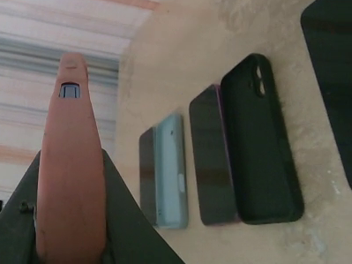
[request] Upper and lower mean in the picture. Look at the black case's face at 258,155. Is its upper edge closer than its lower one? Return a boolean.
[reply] false
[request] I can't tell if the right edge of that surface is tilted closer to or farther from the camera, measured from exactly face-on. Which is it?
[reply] closer to the camera
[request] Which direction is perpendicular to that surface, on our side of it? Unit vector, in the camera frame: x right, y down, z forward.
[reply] [-0.91, -0.12, -0.39]
